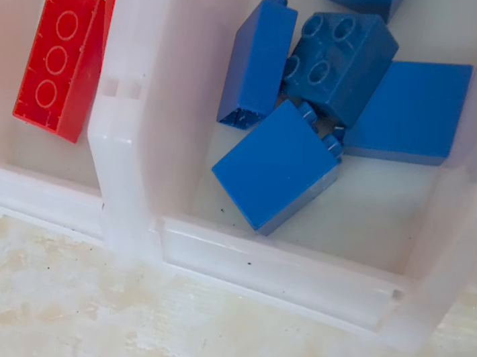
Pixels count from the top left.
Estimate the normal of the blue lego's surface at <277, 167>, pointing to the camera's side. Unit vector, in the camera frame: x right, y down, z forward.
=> x=-0.18, y=-0.19, z=-0.97
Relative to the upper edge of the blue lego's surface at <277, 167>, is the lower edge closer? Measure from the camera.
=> Yes.
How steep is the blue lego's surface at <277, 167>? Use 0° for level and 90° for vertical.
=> 2 degrees.
